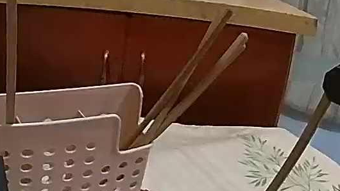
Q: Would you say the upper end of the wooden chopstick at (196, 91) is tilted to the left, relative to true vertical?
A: no
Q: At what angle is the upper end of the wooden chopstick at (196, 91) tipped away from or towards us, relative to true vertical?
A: 7 degrees away
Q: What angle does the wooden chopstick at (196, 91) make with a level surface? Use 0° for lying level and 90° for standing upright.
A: 54 degrees
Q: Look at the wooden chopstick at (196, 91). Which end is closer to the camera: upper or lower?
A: upper
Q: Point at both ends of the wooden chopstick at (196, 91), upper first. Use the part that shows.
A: (248, 36) and (141, 144)
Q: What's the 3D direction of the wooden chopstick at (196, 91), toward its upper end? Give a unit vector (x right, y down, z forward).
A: x=0.71, y=-0.67, z=-0.22
